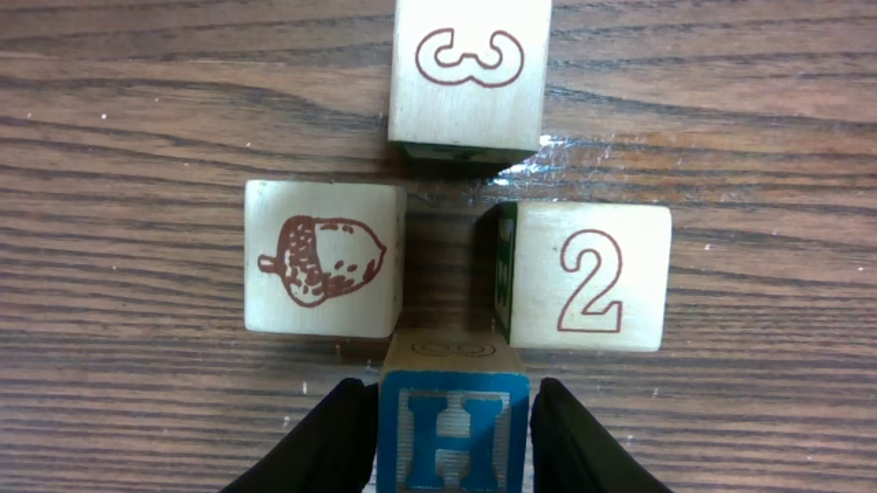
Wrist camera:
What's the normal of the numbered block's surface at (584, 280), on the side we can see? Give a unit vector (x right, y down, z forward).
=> (-0.03, 0.08, -1.00)
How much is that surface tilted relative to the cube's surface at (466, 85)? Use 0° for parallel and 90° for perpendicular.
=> 1°.
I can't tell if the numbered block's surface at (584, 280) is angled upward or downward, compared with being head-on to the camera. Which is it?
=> Down.
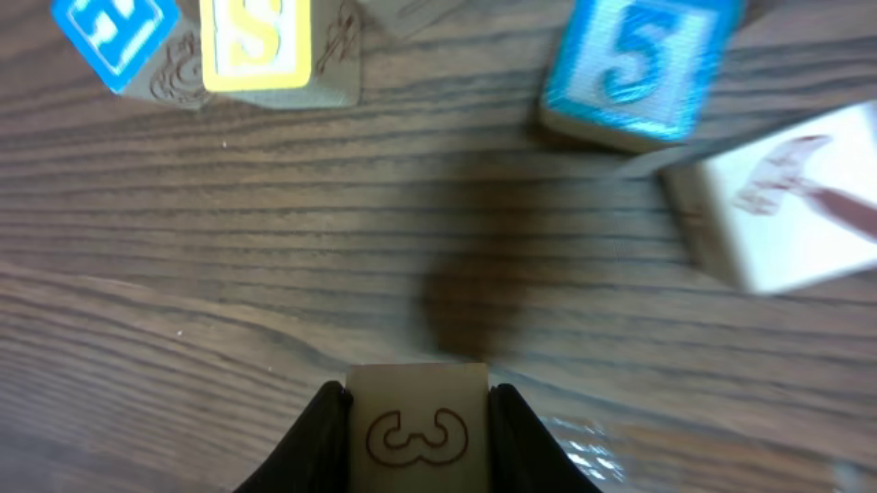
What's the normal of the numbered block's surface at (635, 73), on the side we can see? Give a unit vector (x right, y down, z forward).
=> (-0.23, 0.14, -0.96)
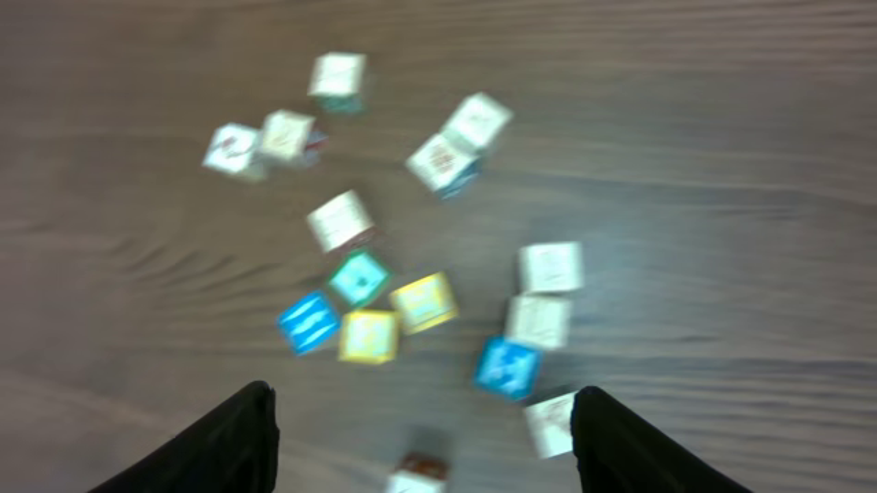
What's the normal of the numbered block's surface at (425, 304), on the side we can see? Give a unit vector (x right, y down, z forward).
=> (-0.17, -0.13, -0.98)
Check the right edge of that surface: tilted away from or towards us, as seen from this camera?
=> Towards.
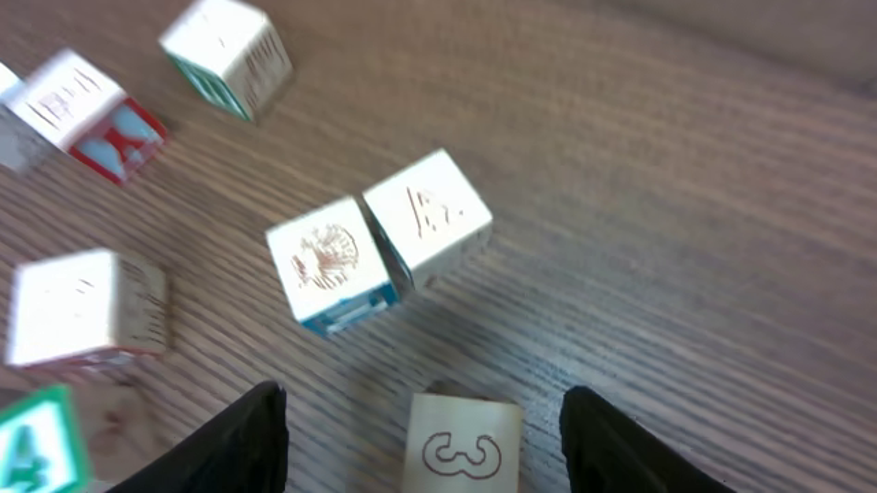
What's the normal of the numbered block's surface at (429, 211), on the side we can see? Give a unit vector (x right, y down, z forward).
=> (-0.01, -0.31, -0.95)
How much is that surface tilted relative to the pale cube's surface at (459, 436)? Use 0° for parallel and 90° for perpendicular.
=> 2°.
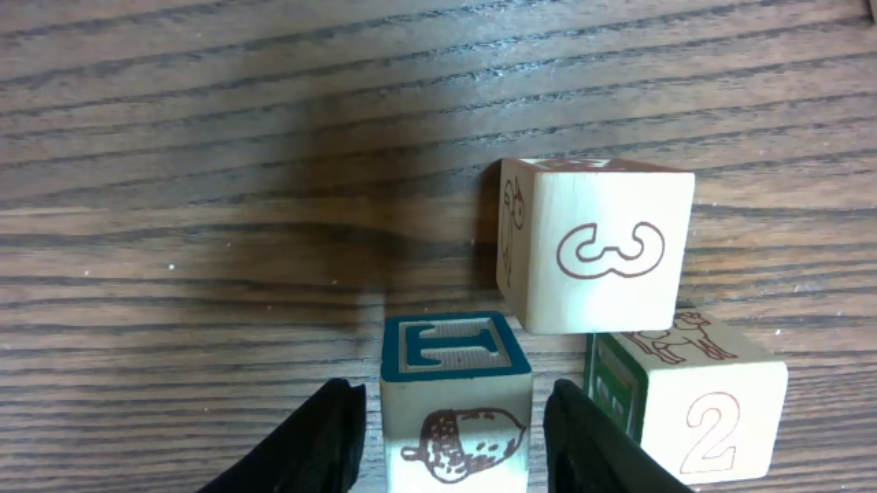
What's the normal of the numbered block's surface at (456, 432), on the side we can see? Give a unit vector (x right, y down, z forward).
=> (0.08, 0.26, -0.96)
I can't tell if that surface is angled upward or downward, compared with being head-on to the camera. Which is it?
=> Down.
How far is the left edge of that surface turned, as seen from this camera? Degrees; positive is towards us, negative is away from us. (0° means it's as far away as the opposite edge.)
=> 9
